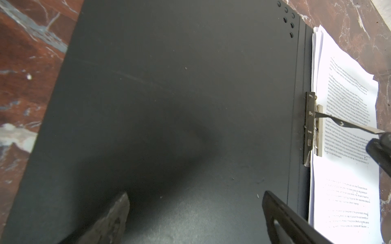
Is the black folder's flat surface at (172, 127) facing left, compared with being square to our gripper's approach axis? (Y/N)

N

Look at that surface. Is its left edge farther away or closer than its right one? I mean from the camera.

closer

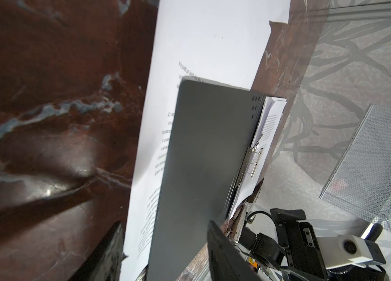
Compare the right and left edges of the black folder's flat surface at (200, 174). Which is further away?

the right edge

